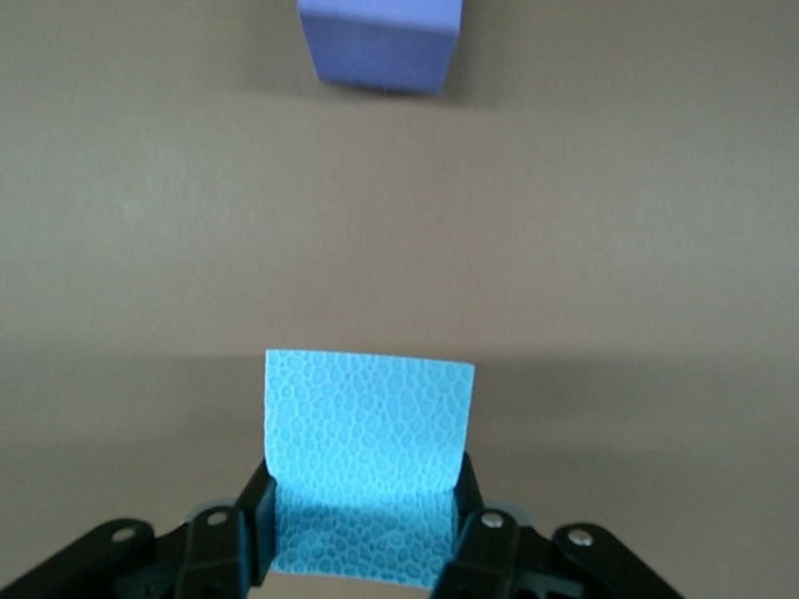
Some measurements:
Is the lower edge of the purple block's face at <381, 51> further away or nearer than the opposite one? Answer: Further away
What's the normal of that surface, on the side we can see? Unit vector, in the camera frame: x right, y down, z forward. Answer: x=-0.09, y=1.00, z=-0.01
